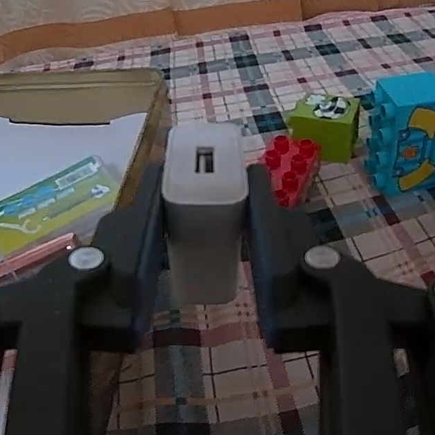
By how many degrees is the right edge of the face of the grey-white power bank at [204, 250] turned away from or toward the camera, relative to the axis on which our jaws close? away by 1 degree
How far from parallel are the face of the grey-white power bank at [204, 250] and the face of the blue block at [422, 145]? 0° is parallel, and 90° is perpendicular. 4 degrees
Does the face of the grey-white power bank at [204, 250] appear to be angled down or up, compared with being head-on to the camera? down
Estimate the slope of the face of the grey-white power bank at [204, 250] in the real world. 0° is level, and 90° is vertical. 87 degrees
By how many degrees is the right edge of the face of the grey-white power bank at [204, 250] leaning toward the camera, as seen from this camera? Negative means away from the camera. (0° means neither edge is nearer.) -2
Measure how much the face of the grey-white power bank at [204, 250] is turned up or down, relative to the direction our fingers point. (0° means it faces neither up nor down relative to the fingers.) down by 13 degrees
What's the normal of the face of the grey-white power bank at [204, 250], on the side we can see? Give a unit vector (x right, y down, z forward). (0.05, 0.75, -0.66)
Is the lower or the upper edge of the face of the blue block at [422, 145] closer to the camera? upper
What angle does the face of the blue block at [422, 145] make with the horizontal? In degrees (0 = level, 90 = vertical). 89 degrees
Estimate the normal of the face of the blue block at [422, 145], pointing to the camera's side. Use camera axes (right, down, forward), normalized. (0.01, 0.71, -0.71)
